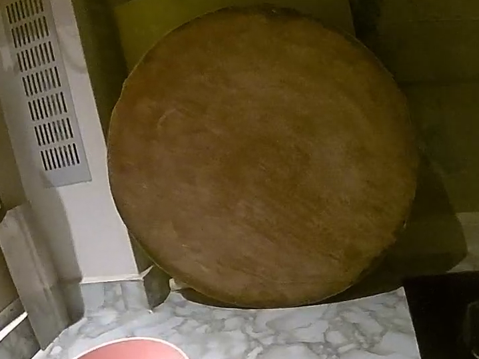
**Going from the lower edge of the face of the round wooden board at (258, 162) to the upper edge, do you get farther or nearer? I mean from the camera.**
Nearer

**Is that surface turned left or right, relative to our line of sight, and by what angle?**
Left by 8 degrees

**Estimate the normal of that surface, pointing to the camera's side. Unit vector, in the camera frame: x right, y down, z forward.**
x=-0.17, y=0.27, z=-0.95

